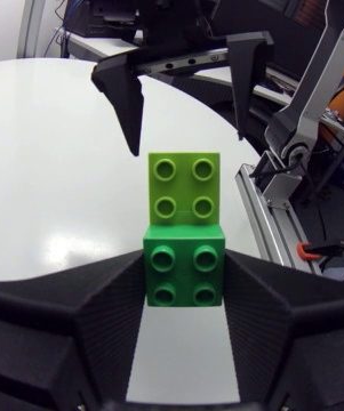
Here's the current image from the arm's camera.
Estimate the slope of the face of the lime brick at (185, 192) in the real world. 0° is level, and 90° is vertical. 46°.
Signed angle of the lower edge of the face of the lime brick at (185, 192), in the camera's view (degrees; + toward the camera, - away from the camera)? 6
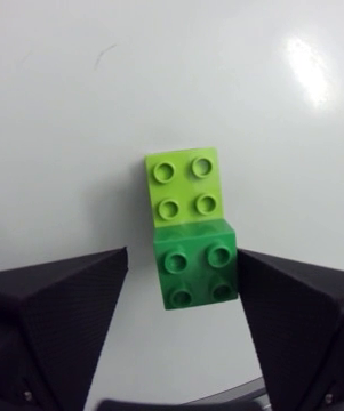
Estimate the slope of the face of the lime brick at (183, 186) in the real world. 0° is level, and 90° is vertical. 4°.
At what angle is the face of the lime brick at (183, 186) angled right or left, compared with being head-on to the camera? 6° right.
